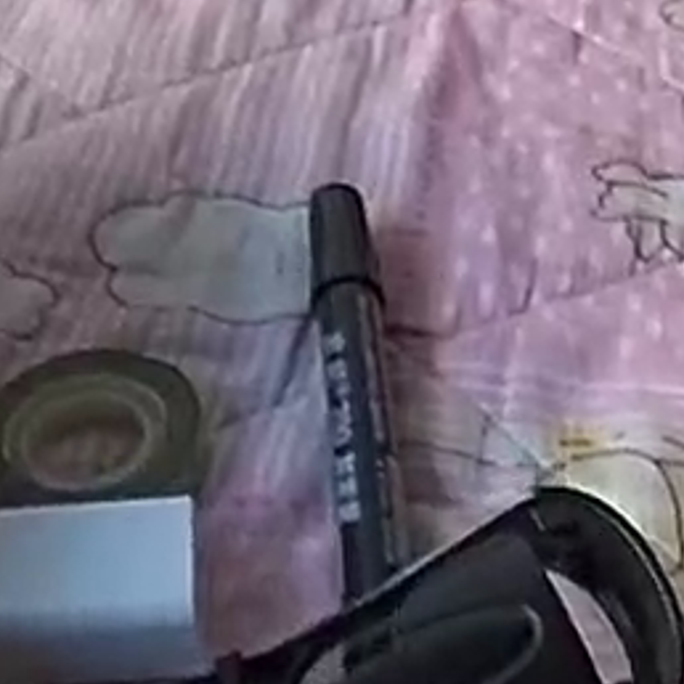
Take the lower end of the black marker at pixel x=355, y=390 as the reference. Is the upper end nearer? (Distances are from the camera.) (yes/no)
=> No
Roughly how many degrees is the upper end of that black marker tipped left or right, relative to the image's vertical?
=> 6° left
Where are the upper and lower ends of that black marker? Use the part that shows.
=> x=332, y=181 and x=374, y=599
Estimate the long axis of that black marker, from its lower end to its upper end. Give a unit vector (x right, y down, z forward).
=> x=-0.06, y=-0.70, z=0.71
